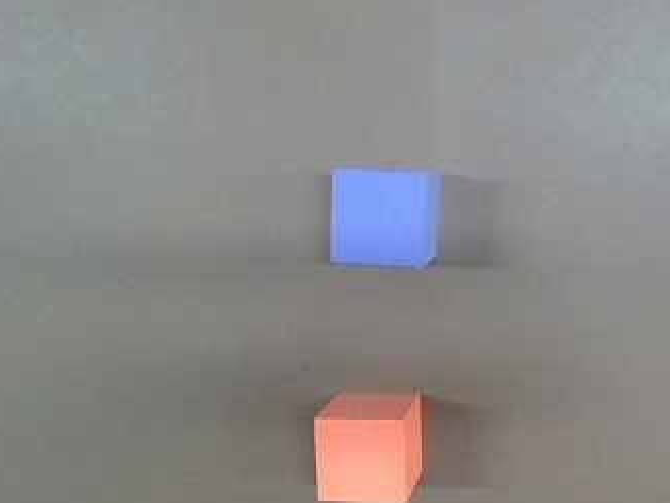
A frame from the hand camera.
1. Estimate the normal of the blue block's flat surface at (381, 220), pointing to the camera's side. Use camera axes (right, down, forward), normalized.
[-0.27, 0.16, -0.95]
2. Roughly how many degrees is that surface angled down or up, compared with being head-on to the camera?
7 degrees down
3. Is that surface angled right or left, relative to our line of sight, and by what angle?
13 degrees left
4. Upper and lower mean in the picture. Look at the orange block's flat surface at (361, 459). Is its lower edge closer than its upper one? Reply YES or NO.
NO
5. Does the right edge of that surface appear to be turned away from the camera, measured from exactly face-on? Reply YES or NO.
NO
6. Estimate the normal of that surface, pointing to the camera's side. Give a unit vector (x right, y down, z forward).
[-0.27, 0.13, -0.95]
